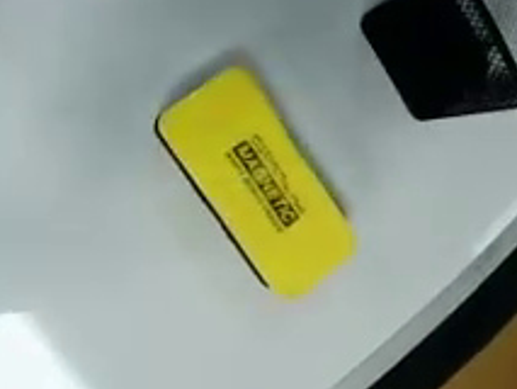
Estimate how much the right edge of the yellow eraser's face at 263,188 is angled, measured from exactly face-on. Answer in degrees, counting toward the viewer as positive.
-15
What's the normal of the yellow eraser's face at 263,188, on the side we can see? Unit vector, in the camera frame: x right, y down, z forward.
(0.25, 0.03, -0.97)
